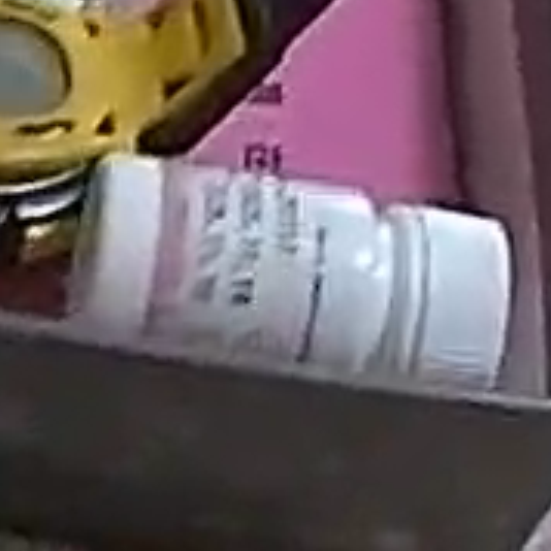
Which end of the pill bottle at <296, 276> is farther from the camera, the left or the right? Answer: The right end.
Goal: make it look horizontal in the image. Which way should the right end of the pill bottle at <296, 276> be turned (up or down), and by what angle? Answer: Turn it up by 11°.
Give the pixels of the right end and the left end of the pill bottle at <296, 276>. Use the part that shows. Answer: <512, 316> and <78, 235>
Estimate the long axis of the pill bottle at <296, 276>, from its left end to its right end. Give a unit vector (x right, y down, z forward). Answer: x=0.96, y=0.19, z=0.20
